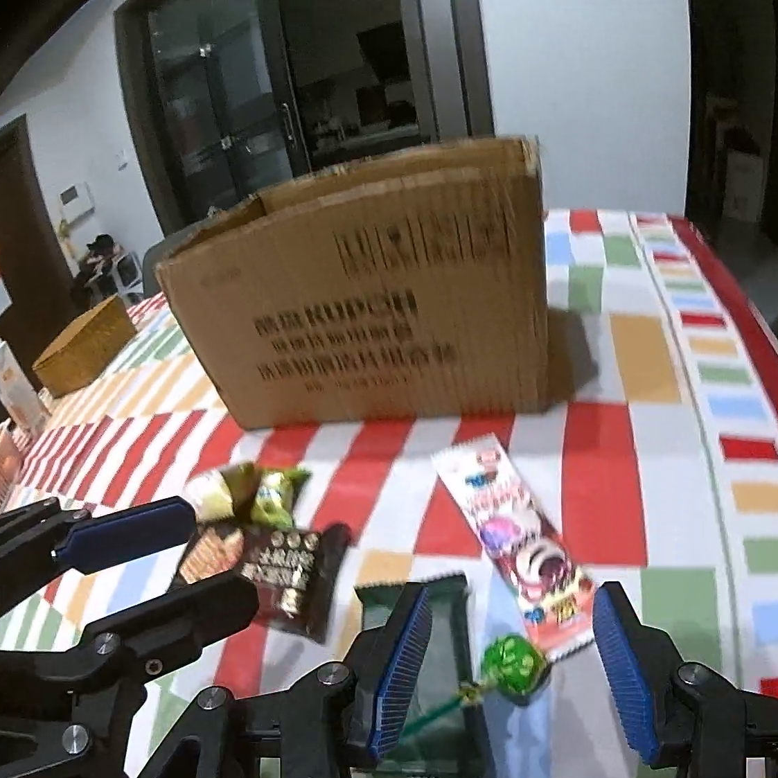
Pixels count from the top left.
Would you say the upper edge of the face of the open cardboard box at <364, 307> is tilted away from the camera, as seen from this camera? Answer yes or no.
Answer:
no
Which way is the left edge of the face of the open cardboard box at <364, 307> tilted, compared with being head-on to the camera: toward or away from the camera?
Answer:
away
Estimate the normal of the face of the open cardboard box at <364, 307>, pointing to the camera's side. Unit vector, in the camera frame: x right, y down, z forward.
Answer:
[-0.24, 0.67, -0.71]
